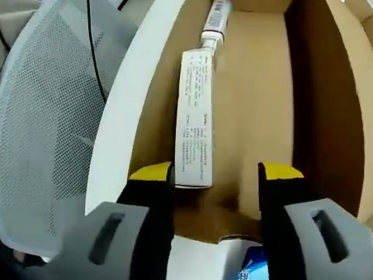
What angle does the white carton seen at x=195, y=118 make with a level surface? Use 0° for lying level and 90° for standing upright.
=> 1°
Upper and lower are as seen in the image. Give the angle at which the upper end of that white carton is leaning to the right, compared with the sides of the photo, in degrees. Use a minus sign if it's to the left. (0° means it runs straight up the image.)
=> 1
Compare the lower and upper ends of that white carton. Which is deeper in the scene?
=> Upper
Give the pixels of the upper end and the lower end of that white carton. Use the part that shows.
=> x=198, y=48 and x=194, y=187
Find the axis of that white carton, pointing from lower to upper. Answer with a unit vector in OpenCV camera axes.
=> x=0.04, y=-0.98, z=0.18
